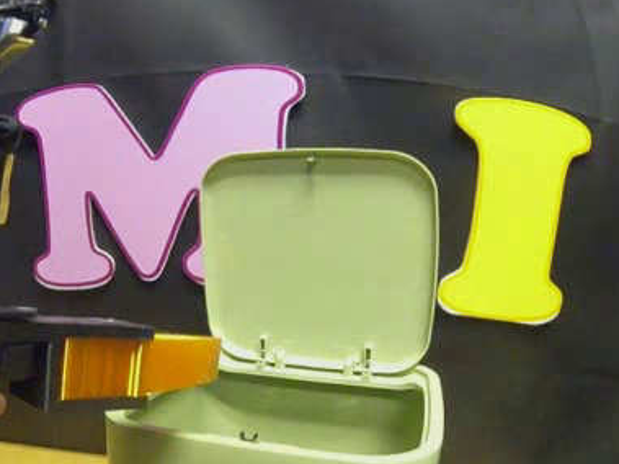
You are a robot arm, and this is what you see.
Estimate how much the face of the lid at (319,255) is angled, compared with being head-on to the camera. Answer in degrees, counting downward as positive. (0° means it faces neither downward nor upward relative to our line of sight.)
8

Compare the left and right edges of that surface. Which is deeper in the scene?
the left edge

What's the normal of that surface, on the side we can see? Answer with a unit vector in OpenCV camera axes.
x=-0.25, y=0.08, z=-0.97

